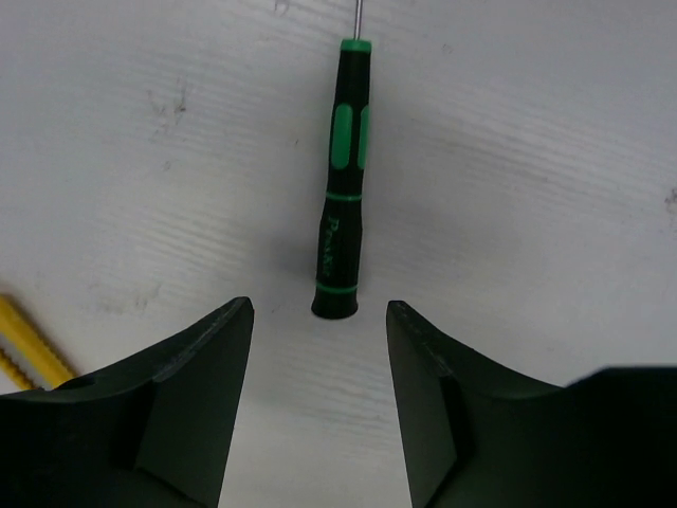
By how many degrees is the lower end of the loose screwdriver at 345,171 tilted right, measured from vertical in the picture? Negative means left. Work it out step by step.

Ends: lower 333,319; upper 359,0
Result: -5

